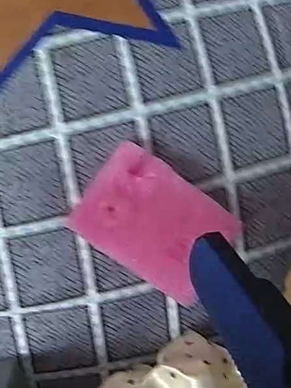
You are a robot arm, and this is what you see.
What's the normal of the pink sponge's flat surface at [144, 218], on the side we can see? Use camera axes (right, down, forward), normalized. x=0.16, y=0.09, z=-0.98
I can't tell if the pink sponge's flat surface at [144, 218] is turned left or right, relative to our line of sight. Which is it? Right.
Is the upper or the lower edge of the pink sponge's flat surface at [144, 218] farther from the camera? Lower.
